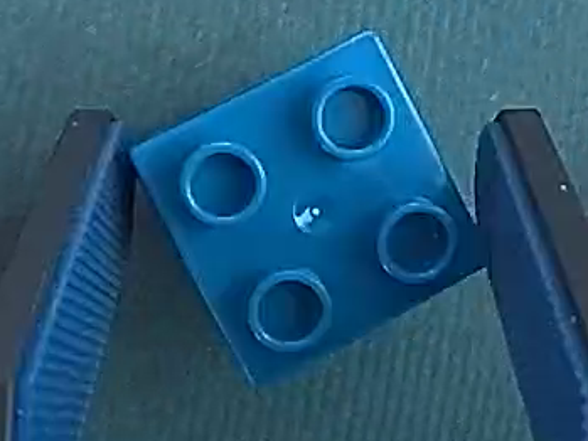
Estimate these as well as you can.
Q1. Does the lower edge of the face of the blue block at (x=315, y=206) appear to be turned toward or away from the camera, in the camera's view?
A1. Away

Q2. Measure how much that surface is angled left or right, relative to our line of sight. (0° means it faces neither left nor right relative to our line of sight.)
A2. 4° right

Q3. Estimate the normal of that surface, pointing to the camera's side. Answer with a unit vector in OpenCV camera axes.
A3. [0.05, 0.19, -0.98]

